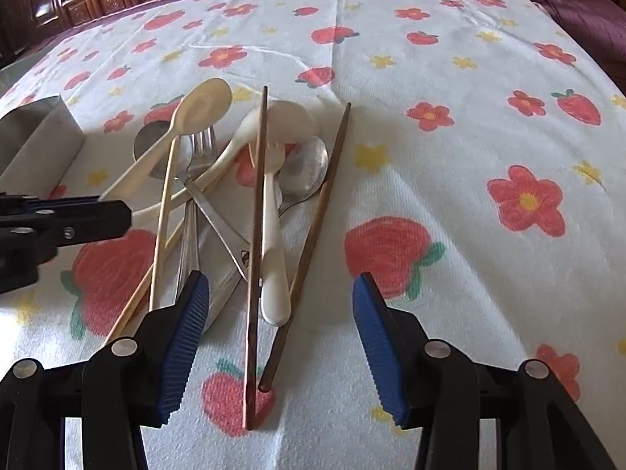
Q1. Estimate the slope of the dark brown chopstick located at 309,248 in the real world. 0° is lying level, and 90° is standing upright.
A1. 0°

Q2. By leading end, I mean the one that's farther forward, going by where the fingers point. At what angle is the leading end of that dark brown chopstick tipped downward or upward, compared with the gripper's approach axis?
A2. 37° up

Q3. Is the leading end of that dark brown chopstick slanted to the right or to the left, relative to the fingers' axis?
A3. Right

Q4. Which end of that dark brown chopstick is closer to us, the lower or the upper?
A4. Lower

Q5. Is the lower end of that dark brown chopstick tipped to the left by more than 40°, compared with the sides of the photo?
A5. No

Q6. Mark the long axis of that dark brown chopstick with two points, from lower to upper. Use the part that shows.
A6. 263,391 and 350,103

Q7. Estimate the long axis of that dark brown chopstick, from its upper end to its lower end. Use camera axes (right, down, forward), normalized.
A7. [-0.24, 0.82, -0.52]

